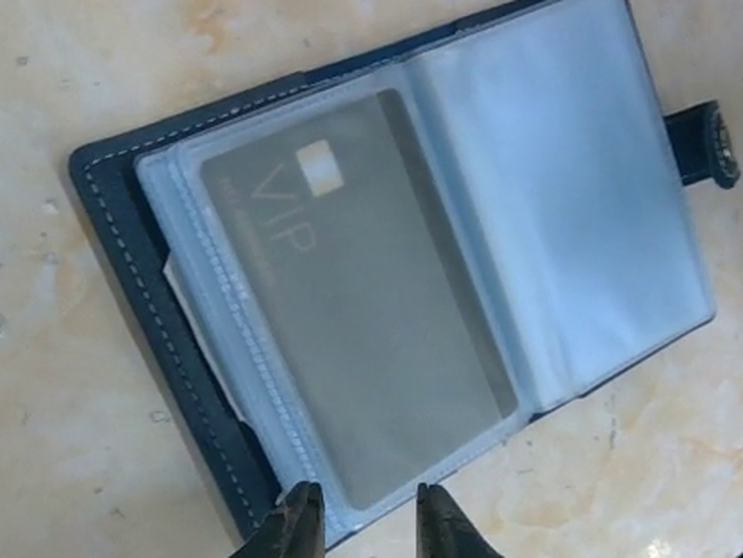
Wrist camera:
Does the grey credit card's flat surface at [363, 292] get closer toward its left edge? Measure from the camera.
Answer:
Yes.
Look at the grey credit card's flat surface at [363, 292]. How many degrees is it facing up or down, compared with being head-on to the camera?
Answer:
Up by 5 degrees.
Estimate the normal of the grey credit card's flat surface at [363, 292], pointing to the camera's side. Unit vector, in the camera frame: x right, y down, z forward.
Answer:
(0.46, -0.09, -0.88)
